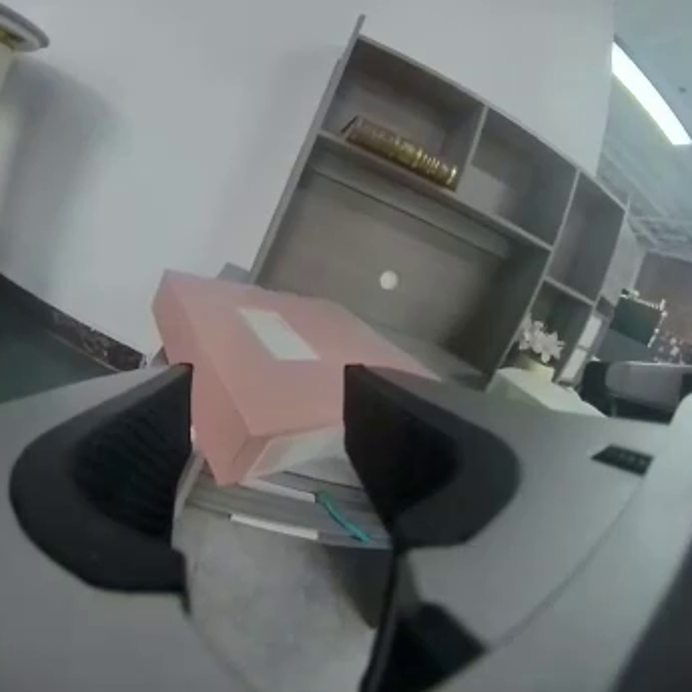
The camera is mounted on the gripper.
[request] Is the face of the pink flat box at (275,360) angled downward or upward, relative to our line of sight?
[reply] Up
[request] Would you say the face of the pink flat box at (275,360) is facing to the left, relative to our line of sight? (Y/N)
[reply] N
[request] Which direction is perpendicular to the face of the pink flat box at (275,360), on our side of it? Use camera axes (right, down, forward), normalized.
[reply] x=0.44, y=-0.83, z=-0.34
